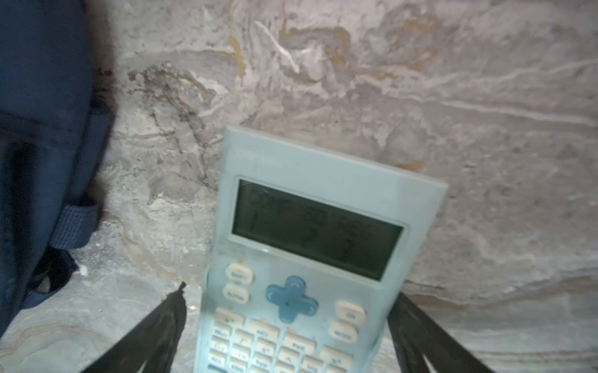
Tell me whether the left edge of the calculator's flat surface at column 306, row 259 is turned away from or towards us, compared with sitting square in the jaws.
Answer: away from us
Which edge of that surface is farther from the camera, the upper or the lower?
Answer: the lower edge
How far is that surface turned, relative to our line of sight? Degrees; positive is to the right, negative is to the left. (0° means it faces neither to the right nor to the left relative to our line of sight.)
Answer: -6
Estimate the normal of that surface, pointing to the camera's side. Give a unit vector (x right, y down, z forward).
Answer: [-0.12, 0.26, -0.96]
